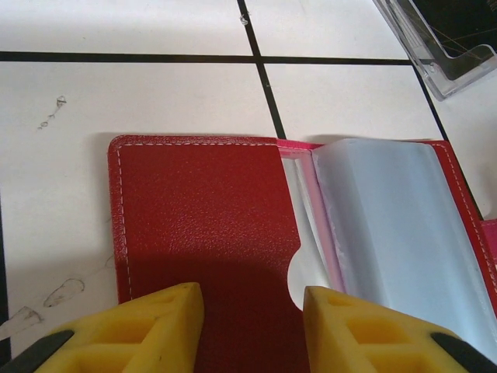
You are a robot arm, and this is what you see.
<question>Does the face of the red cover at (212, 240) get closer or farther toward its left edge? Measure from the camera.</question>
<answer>Closer</answer>
